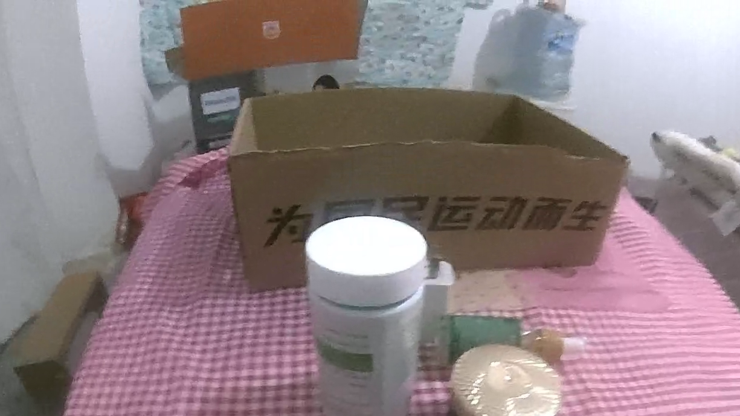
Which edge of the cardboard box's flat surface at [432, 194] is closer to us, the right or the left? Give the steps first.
Normal (right, down, forward): x=0.17, y=0.46, z=-0.87
Result: left
